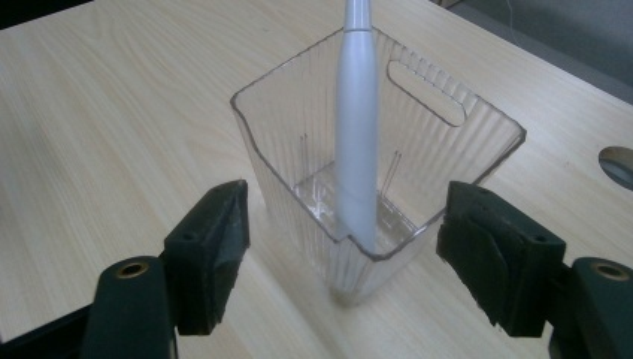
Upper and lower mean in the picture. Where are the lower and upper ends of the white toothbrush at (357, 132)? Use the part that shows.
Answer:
(354, 251) and (359, 0)
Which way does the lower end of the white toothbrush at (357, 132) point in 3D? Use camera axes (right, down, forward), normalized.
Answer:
[0.00, 0.98, 0.18]
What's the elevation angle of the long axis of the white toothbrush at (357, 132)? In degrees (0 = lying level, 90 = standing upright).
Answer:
42°
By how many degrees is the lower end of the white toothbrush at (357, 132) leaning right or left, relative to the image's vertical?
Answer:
left by 1°
